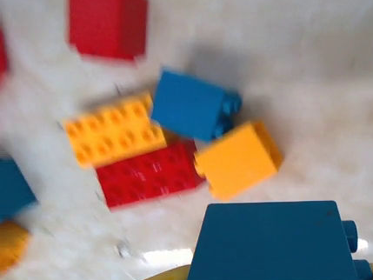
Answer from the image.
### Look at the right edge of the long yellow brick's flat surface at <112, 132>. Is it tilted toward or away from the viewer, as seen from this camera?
toward the viewer

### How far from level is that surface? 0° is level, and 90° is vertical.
1 degree

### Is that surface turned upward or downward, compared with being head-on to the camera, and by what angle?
downward by 8 degrees

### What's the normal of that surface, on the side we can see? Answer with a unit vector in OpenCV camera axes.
[-0.38, 0.13, -0.91]

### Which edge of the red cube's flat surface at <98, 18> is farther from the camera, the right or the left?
the left edge

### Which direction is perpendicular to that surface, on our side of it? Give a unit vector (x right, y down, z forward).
[-0.37, 0.16, -0.91]

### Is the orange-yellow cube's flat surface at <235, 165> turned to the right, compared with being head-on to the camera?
no

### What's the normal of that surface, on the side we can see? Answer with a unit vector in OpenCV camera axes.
[-0.36, 0.12, -0.92]

